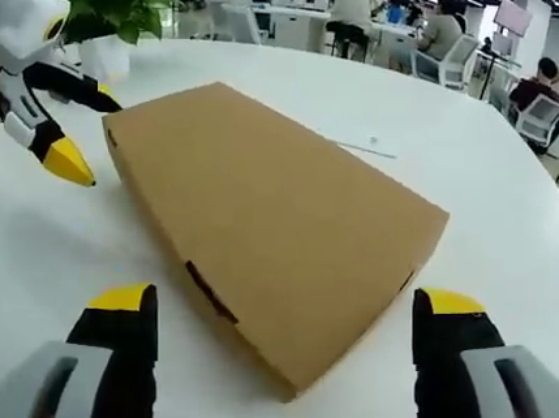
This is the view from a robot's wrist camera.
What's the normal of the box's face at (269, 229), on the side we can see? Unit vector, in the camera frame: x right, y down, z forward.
[0.08, -0.72, -0.69]
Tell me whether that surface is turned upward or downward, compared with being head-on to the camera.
up
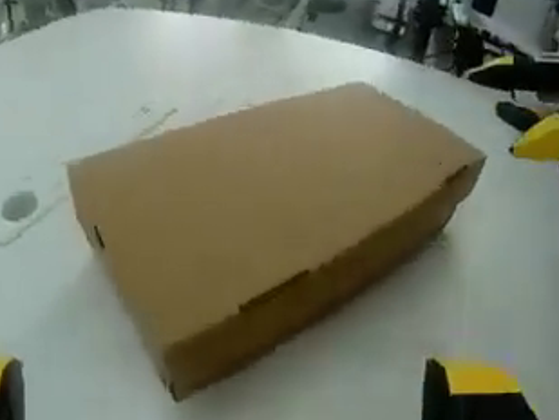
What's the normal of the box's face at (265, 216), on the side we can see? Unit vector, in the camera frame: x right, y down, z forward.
[0.11, -0.73, -0.67]
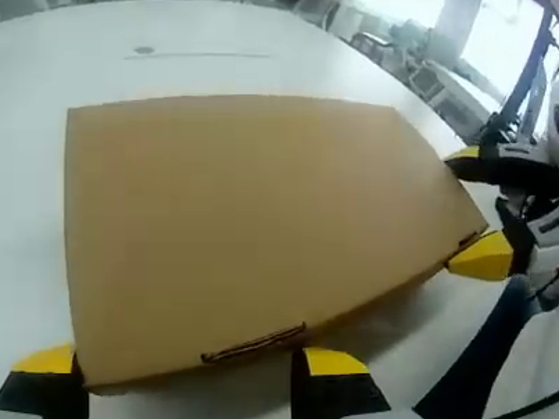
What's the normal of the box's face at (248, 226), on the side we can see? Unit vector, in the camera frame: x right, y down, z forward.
[0.34, -0.59, -0.73]
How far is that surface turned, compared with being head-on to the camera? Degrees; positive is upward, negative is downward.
34
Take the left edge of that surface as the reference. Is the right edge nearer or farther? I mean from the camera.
farther
